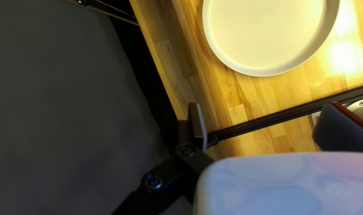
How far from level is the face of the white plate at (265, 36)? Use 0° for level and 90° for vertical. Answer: 2 degrees
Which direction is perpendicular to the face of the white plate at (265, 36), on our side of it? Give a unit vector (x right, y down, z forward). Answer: (-0.09, 0.25, -0.96)
